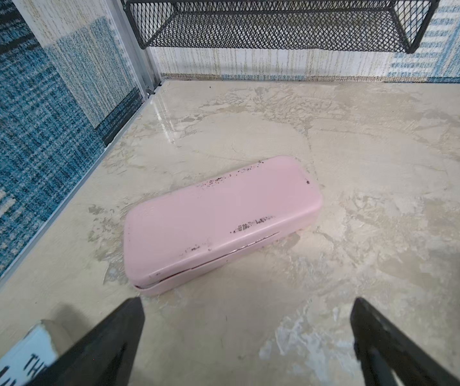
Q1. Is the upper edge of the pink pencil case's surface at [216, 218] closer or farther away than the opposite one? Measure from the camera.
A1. Farther away.

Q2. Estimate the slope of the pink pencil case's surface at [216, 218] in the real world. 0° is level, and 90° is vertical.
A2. 1 degree.

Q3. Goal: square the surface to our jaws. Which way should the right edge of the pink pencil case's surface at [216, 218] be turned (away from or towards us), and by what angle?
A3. Turn it away from us by 4 degrees.

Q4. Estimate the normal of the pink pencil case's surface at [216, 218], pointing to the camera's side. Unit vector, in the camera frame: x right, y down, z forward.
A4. x=-0.12, y=-0.62, z=-0.77

